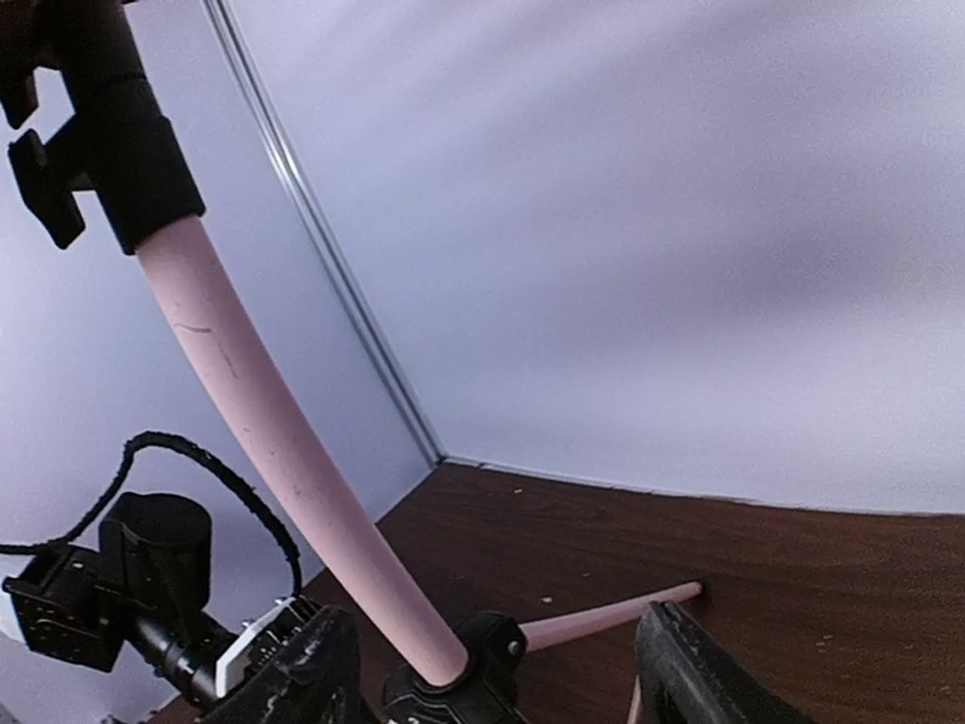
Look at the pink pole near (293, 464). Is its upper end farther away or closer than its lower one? Closer.
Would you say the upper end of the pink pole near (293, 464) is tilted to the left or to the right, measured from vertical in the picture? To the left.
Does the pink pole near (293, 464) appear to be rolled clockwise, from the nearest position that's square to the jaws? No.
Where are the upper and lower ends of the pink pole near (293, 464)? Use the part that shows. (162, 229) and (456, 678)
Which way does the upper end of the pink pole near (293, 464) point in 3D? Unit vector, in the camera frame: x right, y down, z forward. (-0.39, -0.86, -0.34)
